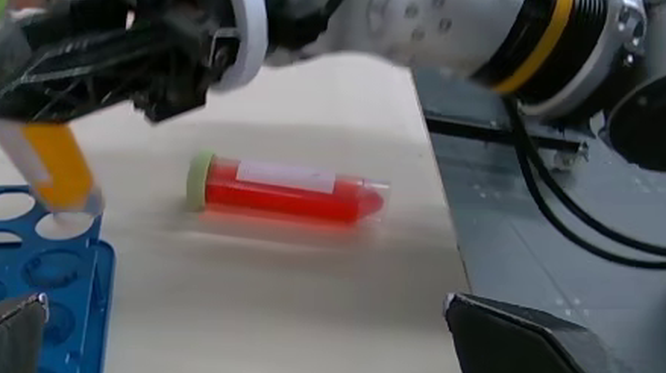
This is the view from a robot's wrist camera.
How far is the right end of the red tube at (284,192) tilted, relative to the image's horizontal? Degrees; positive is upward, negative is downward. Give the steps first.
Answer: Ends: right (383,208); left (188,177)
Result: -9
